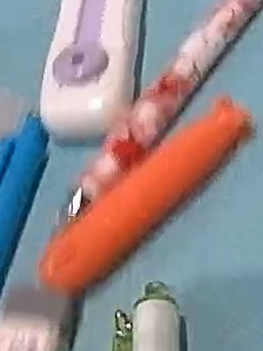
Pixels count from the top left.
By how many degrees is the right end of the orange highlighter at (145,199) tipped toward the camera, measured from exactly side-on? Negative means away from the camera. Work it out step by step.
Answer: Ends: right (243,107); left (47,292)
Axis, left to right (right, down, forward): x=0.69, y=-0.64, z=0.32
Result: -19
